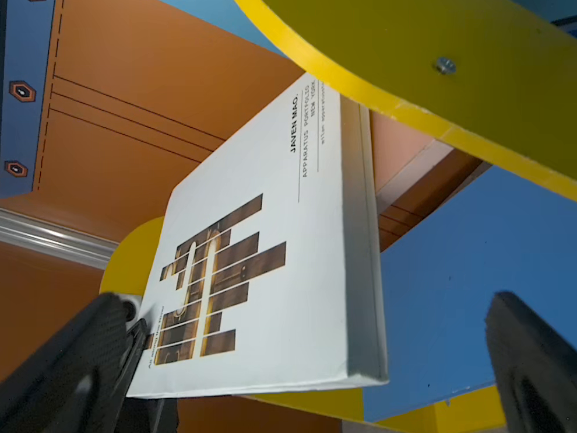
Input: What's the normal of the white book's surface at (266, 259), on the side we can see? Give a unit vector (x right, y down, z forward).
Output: (-0.82, -0.26, -0.51)
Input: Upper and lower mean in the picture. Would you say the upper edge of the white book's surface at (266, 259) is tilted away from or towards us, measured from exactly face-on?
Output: away
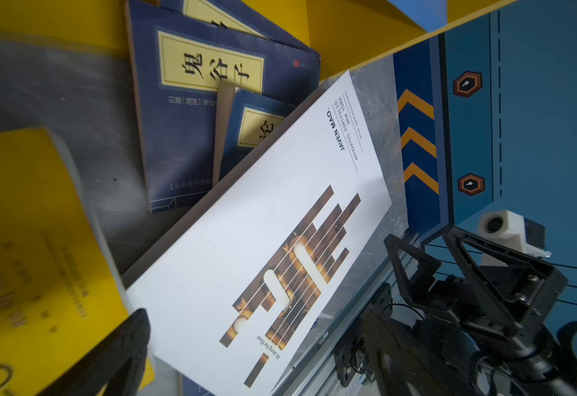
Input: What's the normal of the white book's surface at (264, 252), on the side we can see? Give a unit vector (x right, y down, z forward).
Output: (0.64, 0.16, -0.75)
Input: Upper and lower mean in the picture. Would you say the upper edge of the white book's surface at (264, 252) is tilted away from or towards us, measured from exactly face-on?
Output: towards
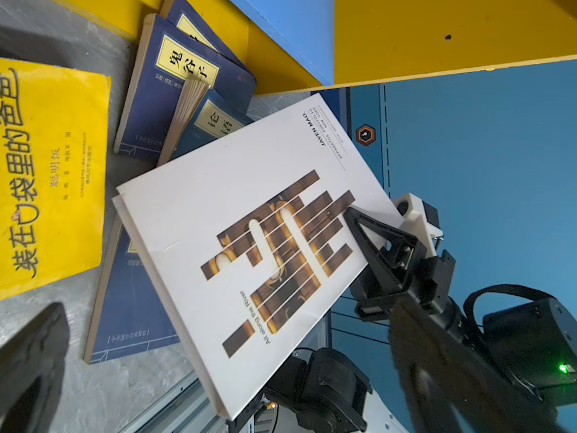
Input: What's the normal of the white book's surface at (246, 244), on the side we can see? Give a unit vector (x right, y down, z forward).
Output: (0.57, -0.28, -0.78)
